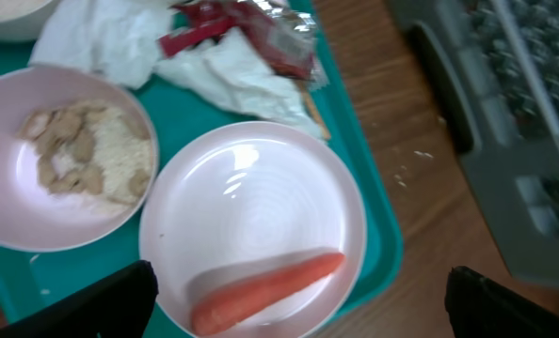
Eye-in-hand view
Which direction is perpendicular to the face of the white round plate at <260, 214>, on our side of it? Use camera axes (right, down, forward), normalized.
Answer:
(0.23, -0.09, -0.97)
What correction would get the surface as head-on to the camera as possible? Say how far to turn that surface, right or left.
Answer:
Turn it left by 10 degrees.
